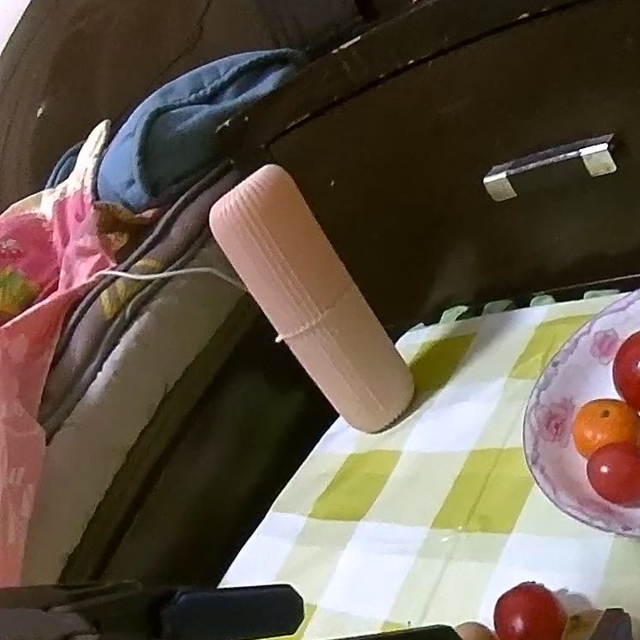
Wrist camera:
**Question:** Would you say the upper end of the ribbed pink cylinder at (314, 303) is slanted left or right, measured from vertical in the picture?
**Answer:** Left.

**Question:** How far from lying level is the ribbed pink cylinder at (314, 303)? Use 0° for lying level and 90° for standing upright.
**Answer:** 85°.

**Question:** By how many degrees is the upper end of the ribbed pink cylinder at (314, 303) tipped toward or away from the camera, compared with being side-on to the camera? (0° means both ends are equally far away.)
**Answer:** Toward by 16°.

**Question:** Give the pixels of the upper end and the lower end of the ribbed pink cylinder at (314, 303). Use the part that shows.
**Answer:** (243, 180) and (393, 423)

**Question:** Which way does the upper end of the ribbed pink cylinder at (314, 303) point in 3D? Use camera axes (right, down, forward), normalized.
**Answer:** [-0.54, -0.79, -0.29]

